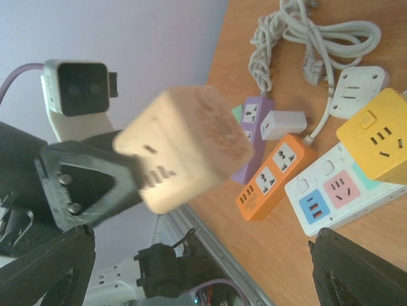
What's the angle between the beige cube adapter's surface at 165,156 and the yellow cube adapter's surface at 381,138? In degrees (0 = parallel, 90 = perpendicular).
37°
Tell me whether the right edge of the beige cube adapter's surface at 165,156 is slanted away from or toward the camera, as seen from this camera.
toward
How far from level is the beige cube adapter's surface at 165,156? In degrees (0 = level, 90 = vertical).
37°
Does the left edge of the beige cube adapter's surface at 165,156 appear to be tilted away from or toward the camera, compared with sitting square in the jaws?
away
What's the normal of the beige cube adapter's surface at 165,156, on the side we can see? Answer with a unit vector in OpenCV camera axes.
(-0.49, 0.24, -0.84)
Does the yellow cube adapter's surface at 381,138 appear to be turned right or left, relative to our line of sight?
left
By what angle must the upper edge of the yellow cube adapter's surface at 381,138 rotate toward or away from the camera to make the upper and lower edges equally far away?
turn it 10° toward the camera
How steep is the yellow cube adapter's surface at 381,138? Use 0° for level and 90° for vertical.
2°
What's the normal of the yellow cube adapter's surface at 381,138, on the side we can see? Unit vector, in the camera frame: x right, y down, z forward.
(-0.87, -0.13, -0.47)
